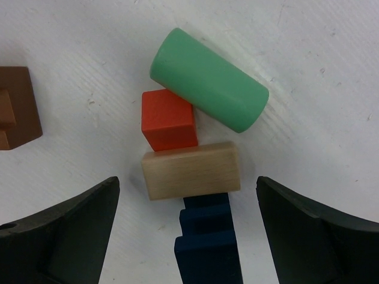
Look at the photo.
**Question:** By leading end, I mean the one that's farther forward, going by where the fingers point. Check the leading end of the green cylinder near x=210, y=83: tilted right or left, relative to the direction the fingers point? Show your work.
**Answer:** Ends: left x=160, y=46; right x=257, y=118
Axis, right to left (right, down, forward): x=-0.81, y=-0.57, z=-0.13
Fingers: x=0.01, y=-0.75, z=0.66
Result: Left.

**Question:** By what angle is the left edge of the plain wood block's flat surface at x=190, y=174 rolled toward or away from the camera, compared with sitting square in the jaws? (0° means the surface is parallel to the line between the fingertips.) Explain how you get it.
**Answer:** Normal (right, down, forward): x=-0.05, y=0.27, z=-0.96
Line between the fingertips: x=1.00, y=0.00, z=-0.01
Result: Away from the camera by 3 deg.

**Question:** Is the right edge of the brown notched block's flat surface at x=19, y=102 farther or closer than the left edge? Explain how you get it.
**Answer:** Normal (right, down, forward): x=1.00, y=0.02, z=-0.09
Result: Farther.

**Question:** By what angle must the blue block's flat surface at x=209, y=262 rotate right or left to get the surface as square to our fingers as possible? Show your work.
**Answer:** Normal (right, down, forward): x=-0.06, y=0.24, z=-0.97
Fingers: x=0.01, y=-0.75, z=0.66
Result: Turn it right by 3 deg.

